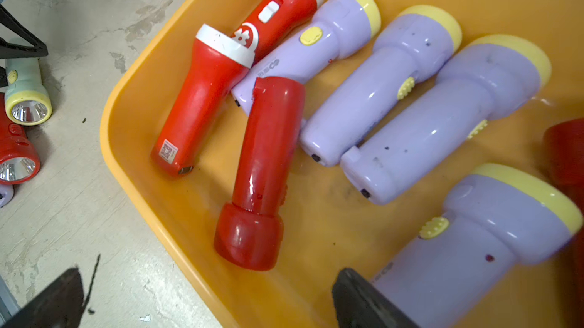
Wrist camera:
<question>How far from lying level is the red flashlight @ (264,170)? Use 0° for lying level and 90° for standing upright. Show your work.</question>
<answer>Ends: lower (243,267); upper (283,77)
Axis, upper to lower (right, down, forward): x=-0.22, y=0.97, z=-0.03
Up: x=-0.02, y=-0.24, z=-0.97
Result: 12 degrees</answer>
